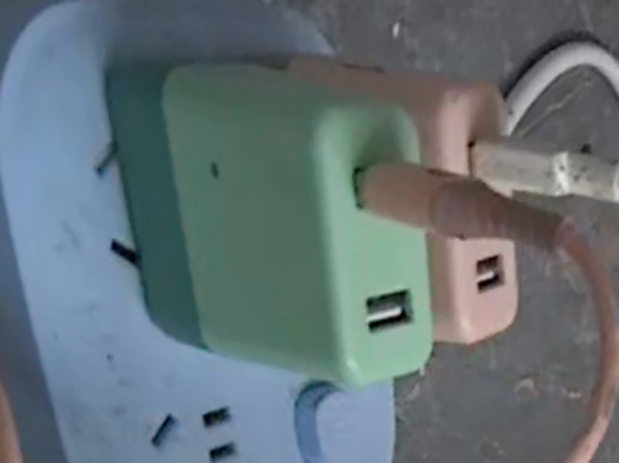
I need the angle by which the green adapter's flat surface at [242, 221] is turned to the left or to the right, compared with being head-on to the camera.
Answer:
42 deg to the left
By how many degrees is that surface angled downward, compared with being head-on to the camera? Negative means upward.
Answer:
12
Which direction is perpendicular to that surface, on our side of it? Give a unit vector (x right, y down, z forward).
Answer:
x=-0.64, y=0.15, z=-0.75
